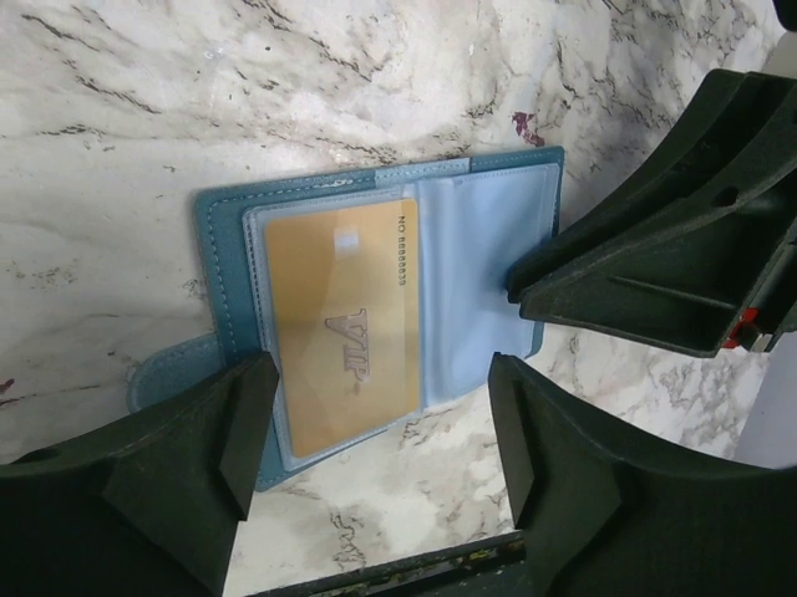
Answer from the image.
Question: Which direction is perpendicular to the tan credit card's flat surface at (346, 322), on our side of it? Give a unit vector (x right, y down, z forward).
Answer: x=0.59, y=0.27, z=-0.76

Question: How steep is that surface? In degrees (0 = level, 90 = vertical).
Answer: 1 degree

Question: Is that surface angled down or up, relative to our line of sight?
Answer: down

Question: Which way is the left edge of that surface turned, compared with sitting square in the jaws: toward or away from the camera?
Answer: toward

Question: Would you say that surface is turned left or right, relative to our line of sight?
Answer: right

